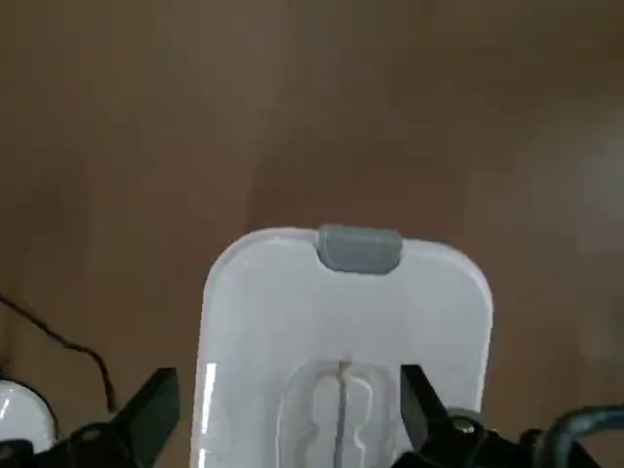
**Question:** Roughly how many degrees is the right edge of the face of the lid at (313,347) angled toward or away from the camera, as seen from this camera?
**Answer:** Away from the camera by 4 degrees.

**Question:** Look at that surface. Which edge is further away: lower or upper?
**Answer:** The lower edge.

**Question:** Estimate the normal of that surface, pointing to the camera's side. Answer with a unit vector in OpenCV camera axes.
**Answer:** x=0.07, y=0.08, z=-0.99

